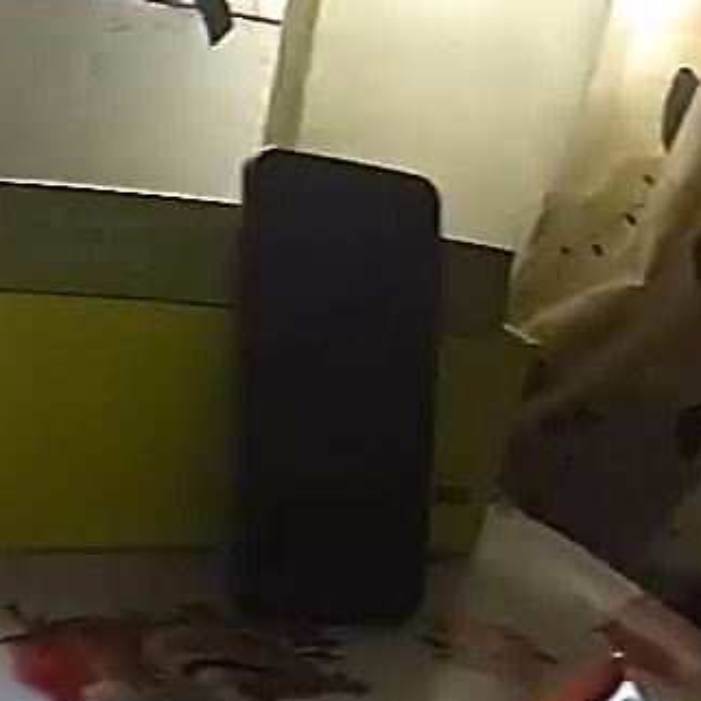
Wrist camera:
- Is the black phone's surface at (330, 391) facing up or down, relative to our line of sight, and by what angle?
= 0 degrees
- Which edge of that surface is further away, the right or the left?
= right
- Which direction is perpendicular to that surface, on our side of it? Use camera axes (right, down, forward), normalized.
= [0.50, -0.03, -0.87]
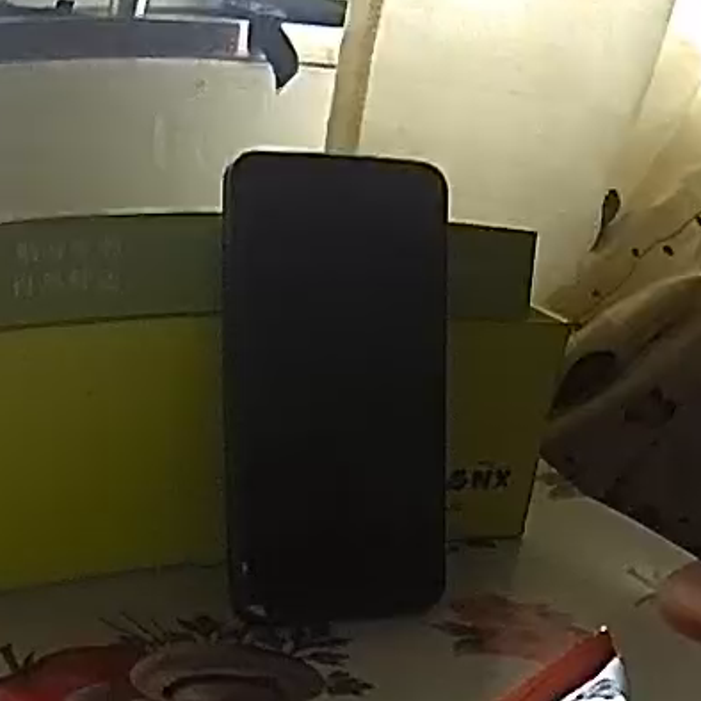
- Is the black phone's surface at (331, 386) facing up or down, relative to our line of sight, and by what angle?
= up by 4 degrees
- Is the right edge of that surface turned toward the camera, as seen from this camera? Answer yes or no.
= no
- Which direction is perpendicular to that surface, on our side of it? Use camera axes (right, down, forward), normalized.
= [0.37, -0.10, -0.93]
